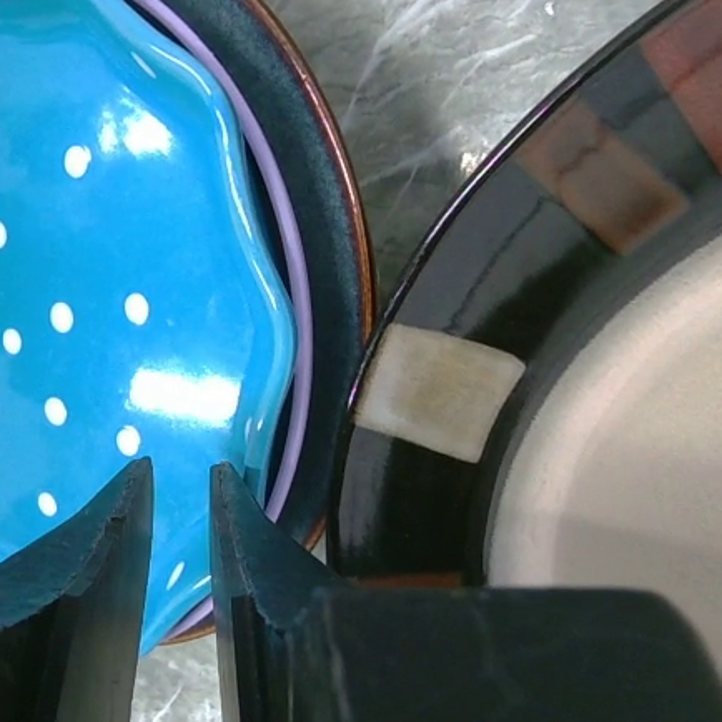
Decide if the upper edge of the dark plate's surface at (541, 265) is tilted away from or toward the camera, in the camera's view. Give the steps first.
Normal (right, down, forward): x=-0.06, y=0.40, z=-0.92
Result: toward

